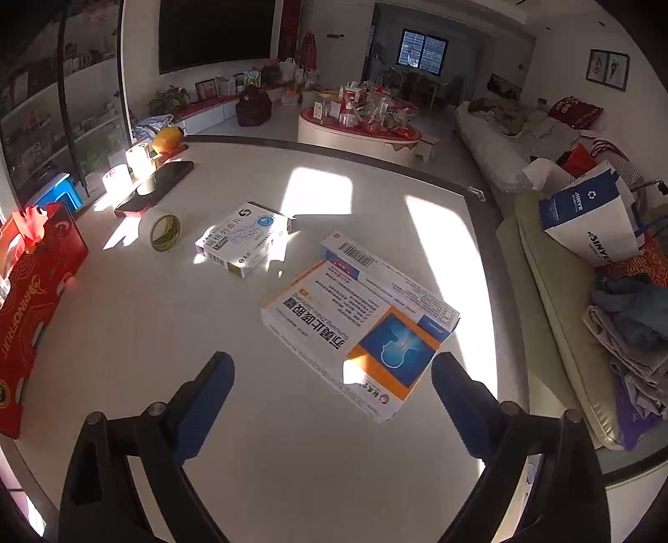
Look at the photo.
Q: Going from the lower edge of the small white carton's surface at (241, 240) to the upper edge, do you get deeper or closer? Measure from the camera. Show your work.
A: Normal (right, down, forward): (0.12, -0.65, -0.75)
Result: deeper
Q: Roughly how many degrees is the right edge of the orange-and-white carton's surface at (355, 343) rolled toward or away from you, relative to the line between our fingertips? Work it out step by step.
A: Normal (right, down, forward): (0.06, -0.63, -0.77)
Line between the fingertips: (1.00, 0.00, 0.00)
Result: away from me by 3 deg
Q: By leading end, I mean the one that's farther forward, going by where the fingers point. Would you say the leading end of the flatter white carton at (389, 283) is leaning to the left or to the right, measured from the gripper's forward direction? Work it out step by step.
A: Ends: left (323, 238); right (454, 329)
Axis, right to left (right, down, forward): (-0.77, -0.55, 0.34)
Fingers: (0.00, -0.22, 0.98)
Result: to the left
